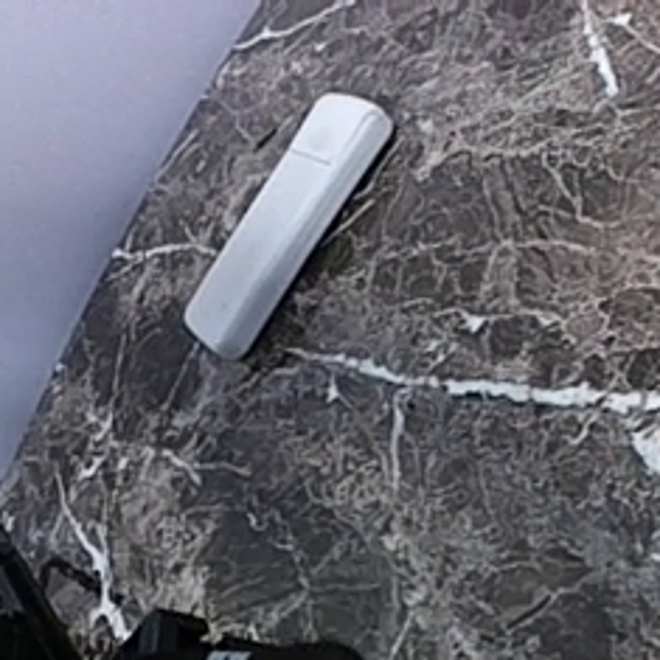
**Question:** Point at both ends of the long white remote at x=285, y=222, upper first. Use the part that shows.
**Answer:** x=368, y=101 and x=206, y=345

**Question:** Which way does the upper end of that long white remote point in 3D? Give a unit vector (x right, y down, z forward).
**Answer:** [0.54, -0.84, -0.04]

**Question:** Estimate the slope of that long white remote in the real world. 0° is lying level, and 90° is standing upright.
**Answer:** 0°

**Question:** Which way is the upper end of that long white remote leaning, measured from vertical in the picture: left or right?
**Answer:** Right

